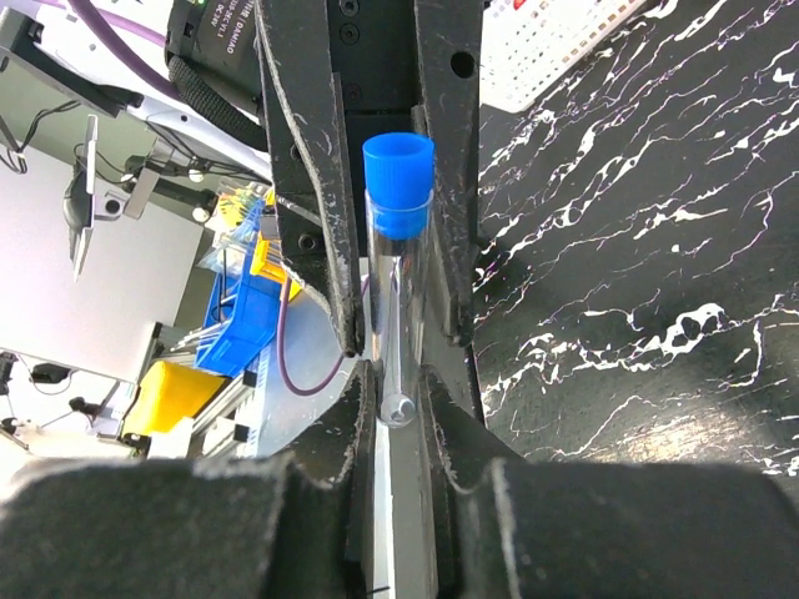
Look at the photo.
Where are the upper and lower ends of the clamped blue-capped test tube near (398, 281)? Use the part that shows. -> (401, 132) and (395, 427)
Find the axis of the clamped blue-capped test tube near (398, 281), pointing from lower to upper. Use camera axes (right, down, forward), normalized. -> [0.02, -0.79, -0.61]
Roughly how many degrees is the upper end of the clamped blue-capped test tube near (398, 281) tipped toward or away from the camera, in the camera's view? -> Toward the camera by 40°
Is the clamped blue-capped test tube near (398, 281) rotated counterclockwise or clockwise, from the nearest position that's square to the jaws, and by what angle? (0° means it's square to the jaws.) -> Clockwise by 2°
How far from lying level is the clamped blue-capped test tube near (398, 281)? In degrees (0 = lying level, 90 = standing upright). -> 37°
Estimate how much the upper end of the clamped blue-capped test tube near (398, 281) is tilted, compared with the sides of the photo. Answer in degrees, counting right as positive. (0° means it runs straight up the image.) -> 1
